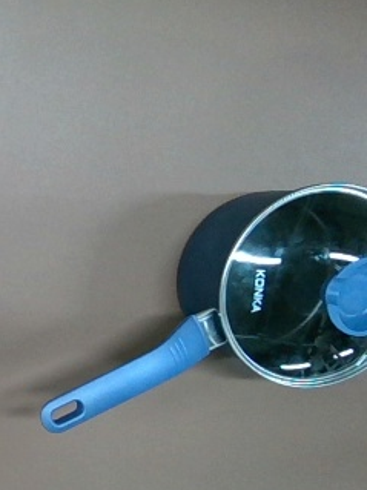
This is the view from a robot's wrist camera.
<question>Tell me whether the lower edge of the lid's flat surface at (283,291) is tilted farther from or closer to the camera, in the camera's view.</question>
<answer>farther</answer>
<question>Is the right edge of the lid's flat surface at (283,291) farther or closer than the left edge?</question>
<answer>farther</answer>
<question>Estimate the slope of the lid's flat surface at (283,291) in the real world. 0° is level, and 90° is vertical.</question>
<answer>2°</answer>
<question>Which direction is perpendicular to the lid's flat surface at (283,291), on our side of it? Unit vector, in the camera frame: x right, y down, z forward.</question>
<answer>[0.43, 0.09, -0.90]</answer>
